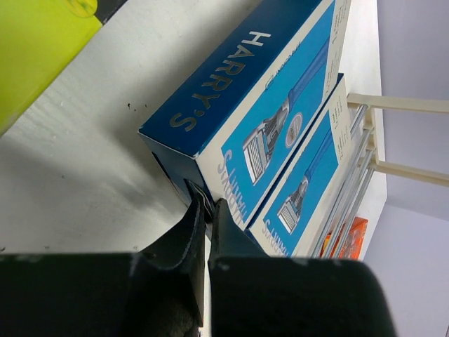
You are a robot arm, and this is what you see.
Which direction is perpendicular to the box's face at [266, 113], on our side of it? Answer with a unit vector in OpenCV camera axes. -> x=0.79, y=0.32, z=-0.52
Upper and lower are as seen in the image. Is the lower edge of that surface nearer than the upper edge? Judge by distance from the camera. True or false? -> False.
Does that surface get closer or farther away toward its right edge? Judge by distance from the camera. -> Farther away.
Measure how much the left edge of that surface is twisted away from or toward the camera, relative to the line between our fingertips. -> Toward the camera by 53 deg.
